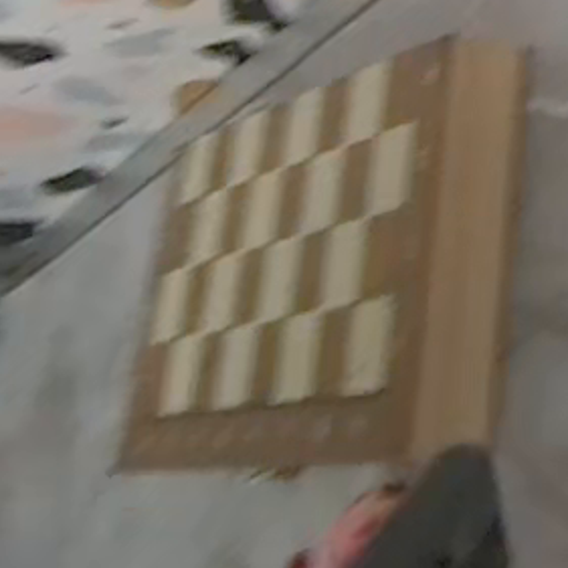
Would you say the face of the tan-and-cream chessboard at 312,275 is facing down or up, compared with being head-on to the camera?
Up.
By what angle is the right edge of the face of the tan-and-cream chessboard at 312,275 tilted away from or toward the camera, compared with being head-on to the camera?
66° toward.
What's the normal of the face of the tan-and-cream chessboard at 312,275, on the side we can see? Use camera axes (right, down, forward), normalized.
[-0.92, -0.11, -0.38]
